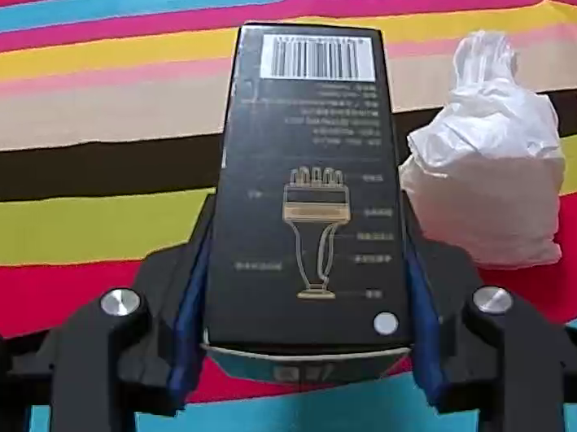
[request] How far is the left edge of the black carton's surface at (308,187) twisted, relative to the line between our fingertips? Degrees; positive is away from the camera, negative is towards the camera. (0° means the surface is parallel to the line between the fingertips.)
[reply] 0
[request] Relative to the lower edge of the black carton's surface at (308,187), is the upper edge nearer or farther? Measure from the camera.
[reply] Farther
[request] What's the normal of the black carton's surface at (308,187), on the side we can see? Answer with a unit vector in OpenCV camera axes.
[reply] (-0.01, -0.42, -0.91)
